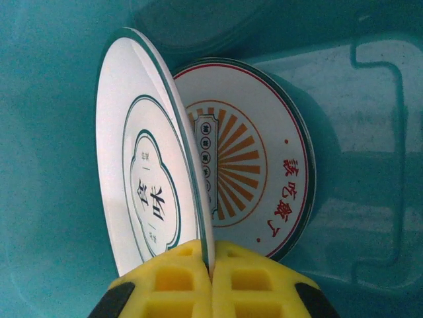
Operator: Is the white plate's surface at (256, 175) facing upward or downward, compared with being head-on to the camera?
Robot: down
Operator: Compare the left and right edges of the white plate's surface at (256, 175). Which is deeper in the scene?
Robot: left
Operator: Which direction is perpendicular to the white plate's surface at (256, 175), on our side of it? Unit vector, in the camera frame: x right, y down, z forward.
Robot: (-0.57, 0.10, -0.82)
